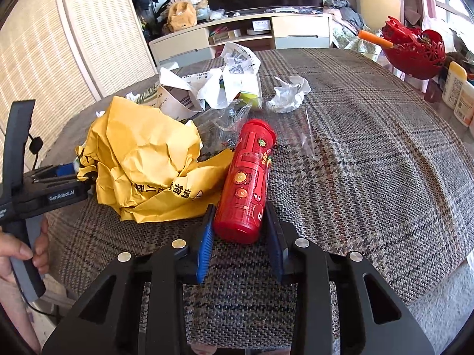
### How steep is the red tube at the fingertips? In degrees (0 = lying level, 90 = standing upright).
4 degrees

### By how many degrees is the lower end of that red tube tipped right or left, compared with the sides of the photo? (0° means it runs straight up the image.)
Left by 12 degrees

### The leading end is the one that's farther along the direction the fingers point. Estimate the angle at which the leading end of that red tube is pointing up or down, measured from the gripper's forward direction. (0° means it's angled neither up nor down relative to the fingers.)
Up by 40 degrees

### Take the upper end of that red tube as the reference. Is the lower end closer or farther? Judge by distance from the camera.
Closer

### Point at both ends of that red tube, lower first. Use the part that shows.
(234, 242) and (260, 119)

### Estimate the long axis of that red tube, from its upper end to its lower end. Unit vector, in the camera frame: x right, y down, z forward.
[-0.21, 0.84, -0.51]

